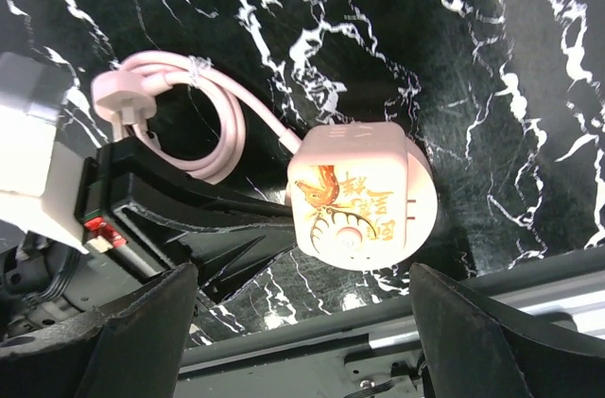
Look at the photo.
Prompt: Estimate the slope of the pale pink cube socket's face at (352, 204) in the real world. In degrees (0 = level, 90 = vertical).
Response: 1°

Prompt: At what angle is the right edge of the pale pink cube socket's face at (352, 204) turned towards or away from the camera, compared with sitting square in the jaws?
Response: towards the camera by 11°

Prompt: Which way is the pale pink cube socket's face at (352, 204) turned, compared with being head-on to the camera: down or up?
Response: down

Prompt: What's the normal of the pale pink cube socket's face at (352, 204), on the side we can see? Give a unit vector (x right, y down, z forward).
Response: [-0.19, 0.45, -0.87]

